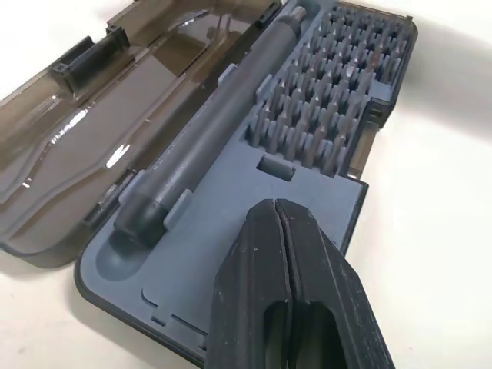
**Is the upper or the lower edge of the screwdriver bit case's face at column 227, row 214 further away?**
the upper edge

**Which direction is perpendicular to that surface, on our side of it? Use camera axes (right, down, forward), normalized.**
x=0.01, y=-0.53, z=-0.85

